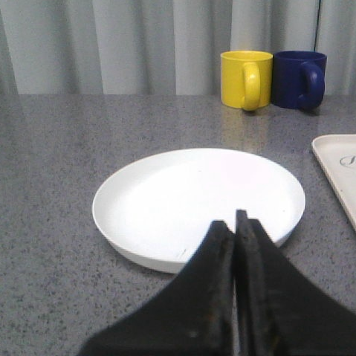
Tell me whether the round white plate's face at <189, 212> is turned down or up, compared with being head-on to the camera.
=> up
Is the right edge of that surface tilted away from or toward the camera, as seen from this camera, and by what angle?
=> toward the camera by 2°
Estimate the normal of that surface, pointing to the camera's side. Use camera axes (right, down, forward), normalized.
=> [-0.03, -0.87, -0.49]
